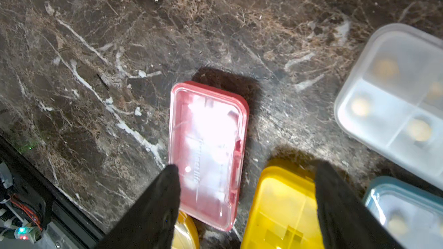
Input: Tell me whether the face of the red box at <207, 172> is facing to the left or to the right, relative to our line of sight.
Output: To the left
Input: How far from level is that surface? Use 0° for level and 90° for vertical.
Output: 5 degrees
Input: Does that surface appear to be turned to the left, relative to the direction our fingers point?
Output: Yes
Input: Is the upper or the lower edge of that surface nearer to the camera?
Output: The upper edge
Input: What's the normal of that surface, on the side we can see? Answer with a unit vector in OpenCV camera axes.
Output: [-0.37, 0.50, -0.78]
